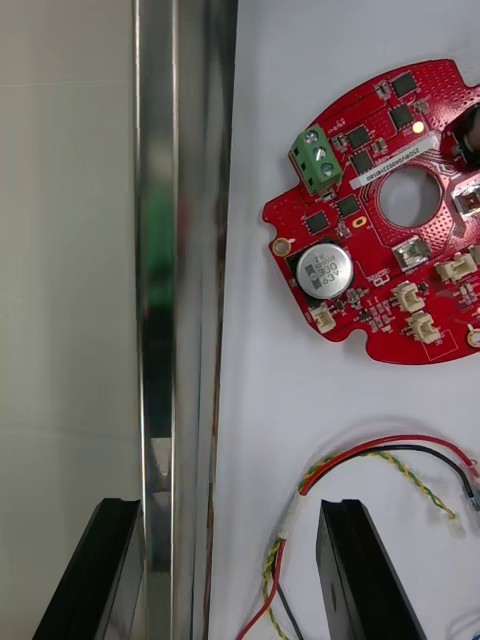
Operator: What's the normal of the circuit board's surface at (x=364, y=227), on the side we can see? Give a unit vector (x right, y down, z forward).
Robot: [-0.11, 0.15, -0.98]
